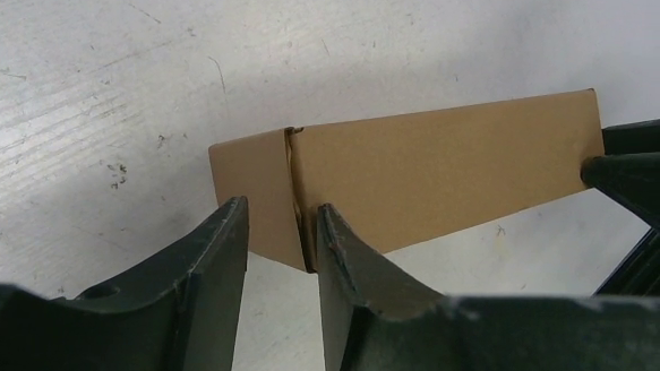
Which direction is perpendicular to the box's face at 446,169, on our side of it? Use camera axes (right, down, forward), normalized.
x=0.52, y=0.02, z=-0.85
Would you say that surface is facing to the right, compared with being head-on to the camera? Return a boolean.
True
